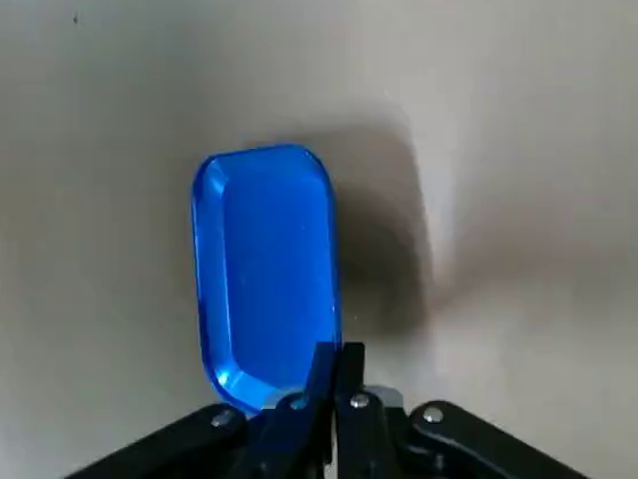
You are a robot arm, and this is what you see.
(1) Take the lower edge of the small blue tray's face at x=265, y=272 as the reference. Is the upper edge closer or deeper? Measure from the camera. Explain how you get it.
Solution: Normal (right, down, forward): [-0.37, 0.14, -0.92]
Result: closer
